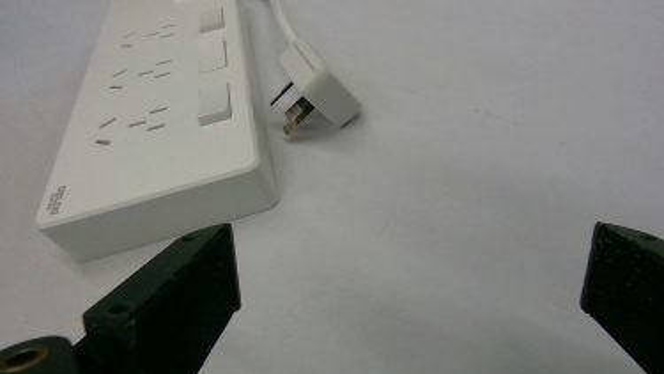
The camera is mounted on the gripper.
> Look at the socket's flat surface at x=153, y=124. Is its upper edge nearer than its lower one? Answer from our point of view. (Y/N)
N
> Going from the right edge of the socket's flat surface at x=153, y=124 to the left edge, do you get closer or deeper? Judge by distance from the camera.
deeper
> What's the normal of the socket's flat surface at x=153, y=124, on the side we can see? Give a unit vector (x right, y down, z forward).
(-0.20, -0.65, -0.73)
